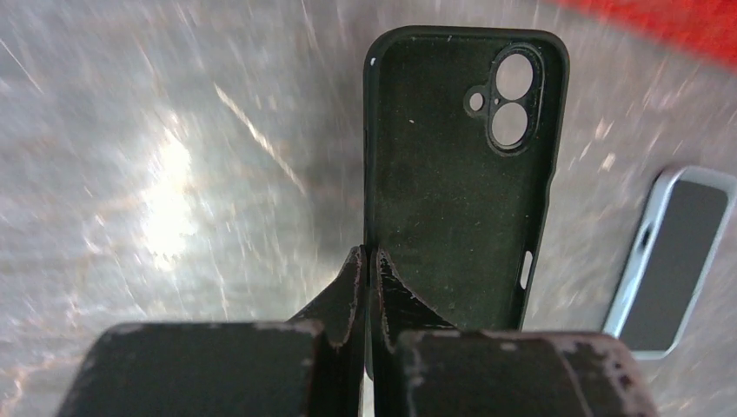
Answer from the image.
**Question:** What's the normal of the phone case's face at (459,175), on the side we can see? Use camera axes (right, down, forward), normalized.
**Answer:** [0.15, 0.26, -0.95]

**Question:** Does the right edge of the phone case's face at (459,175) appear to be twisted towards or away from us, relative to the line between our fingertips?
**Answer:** away

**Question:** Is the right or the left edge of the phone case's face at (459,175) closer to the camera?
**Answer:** left

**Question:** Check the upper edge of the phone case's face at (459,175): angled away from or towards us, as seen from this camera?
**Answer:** towards

